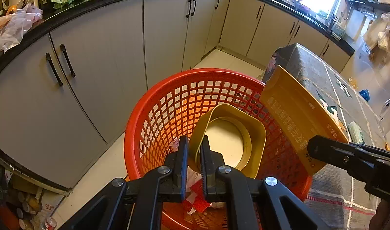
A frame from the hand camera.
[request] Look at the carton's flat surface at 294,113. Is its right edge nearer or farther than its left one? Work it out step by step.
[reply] Normal (right, down, forward): [-0.90, -0.03, -0.44]
Result: nearer
